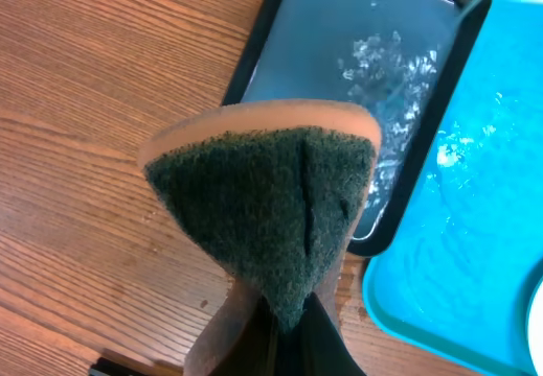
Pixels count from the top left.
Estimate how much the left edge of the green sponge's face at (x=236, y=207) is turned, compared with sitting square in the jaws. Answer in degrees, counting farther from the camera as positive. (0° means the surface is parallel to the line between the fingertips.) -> 12
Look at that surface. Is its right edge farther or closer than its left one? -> closer
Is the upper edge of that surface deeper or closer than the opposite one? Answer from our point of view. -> closer
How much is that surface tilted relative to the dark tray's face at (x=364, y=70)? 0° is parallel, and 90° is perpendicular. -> 17 deg
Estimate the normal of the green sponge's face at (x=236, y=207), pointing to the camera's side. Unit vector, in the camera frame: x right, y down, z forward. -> [-0.26, 0.24, -0.94]
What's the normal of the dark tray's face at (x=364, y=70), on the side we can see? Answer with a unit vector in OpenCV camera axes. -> [-0.07, 0.00, -1.00]
